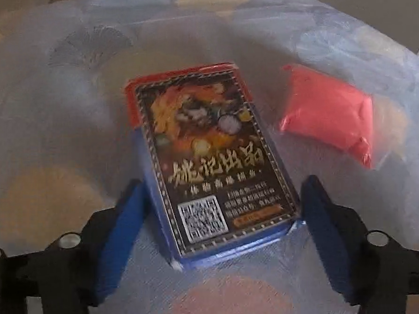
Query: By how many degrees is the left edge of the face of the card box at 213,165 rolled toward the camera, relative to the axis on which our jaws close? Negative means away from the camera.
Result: 7
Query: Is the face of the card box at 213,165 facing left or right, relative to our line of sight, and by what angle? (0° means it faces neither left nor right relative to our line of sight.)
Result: 6° right
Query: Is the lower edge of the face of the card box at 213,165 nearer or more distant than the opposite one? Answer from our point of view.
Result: nearer
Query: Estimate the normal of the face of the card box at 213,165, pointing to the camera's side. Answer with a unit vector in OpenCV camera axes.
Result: [0.09, -0.36, -0.93]
